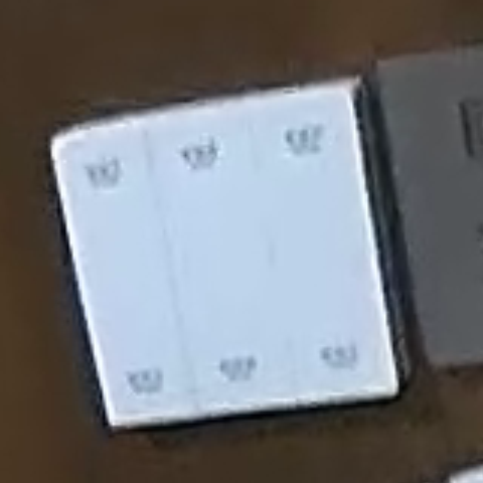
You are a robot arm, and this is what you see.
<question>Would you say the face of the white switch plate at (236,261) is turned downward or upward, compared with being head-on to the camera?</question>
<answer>downward</answer>
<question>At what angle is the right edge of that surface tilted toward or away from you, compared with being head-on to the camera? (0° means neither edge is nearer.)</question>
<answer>toward me by 20°</answer>
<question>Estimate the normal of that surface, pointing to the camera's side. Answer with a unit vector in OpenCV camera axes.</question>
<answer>(-0.33, 0.25, -0.91)</answer>
